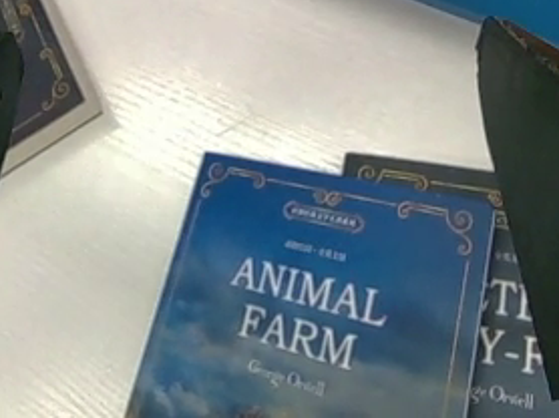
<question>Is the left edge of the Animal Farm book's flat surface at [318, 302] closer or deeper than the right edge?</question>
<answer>Deeper</answer>
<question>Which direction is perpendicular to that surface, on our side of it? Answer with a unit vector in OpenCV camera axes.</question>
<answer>x=-0.41, y=-0.21, z=-0.89</answer>
